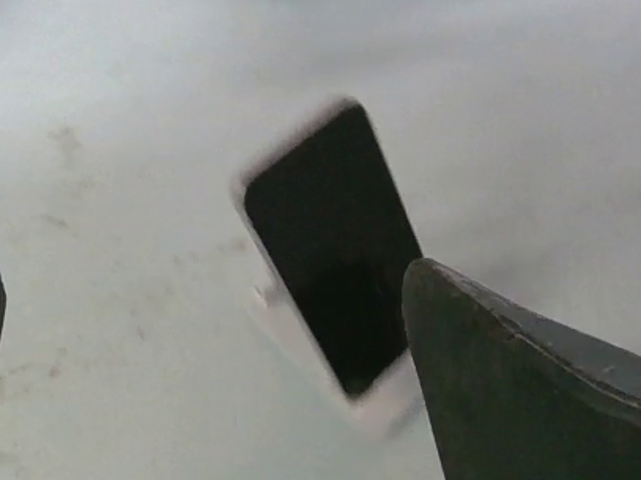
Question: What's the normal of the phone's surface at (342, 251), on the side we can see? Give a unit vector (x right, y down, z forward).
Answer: (0.60, 0.33, -0.73)

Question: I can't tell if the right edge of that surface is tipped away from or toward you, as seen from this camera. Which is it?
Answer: away

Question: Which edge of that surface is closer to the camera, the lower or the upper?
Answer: upper

